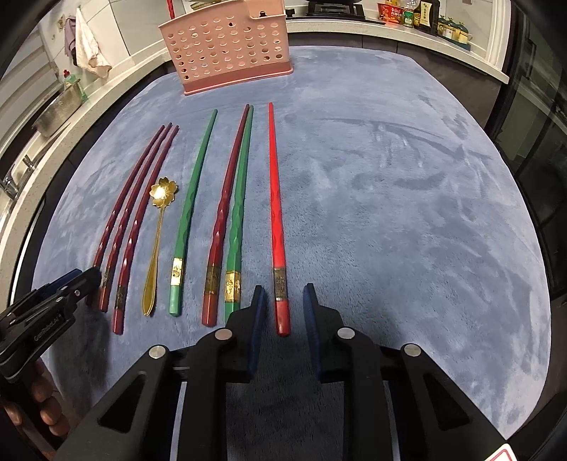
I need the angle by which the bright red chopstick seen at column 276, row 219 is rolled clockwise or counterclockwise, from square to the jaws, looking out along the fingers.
Counterclockwise by 6 deg
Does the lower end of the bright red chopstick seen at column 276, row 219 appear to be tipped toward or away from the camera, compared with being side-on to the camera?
Toward
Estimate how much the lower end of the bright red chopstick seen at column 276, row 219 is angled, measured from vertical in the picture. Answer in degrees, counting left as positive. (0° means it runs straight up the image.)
-3
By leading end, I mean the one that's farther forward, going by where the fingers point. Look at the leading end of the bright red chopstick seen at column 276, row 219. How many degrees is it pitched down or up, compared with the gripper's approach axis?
Up by 46 deg
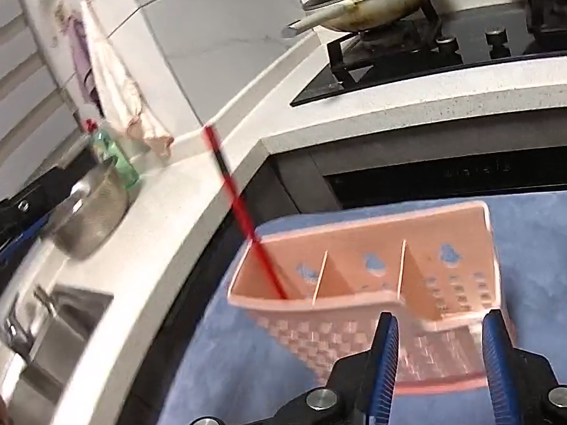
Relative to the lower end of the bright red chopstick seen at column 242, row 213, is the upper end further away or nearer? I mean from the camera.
Nearer
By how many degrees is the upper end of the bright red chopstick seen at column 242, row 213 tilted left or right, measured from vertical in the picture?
Left by 24 deg
